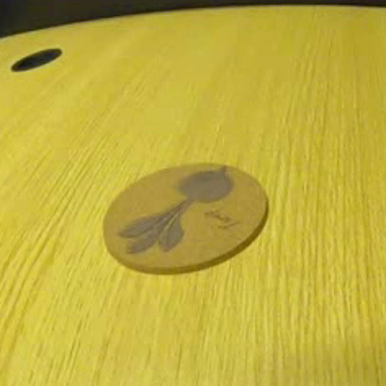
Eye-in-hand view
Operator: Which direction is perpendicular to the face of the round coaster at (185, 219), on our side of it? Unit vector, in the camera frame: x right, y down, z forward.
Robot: x=-0.17, y=-0.78, z=-0.61
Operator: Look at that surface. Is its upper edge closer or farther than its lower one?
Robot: farther
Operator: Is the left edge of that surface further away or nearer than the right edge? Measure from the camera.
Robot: further away
